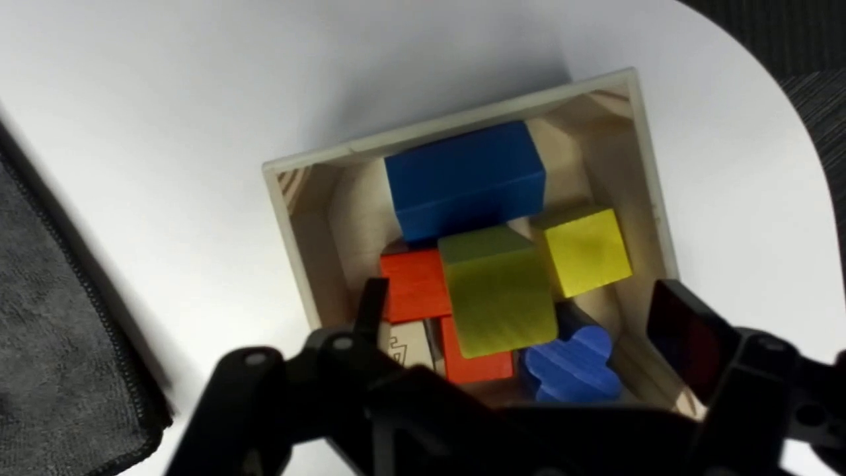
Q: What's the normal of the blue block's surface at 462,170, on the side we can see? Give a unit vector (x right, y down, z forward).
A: x=-0.14, y=-0.42, z=-0.90
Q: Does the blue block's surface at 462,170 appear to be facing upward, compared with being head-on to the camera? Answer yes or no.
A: Yes
